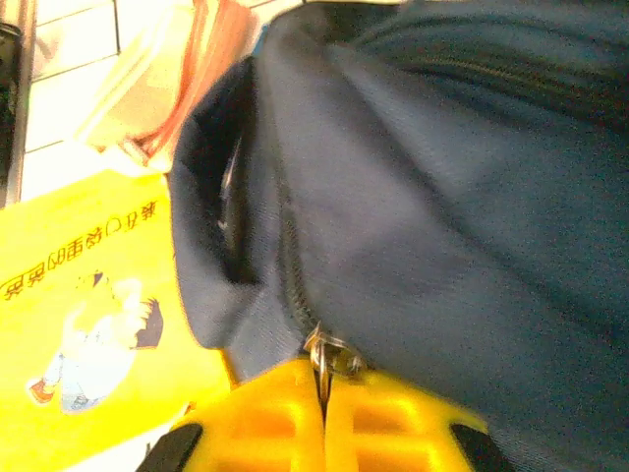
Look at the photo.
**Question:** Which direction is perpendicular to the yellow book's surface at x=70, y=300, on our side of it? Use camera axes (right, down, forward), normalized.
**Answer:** [-0.11, -0.44, -0.89]

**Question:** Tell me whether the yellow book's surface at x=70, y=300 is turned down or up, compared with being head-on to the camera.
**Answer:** Up.

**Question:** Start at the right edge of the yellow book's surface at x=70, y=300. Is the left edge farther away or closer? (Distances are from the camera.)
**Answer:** Farther away.

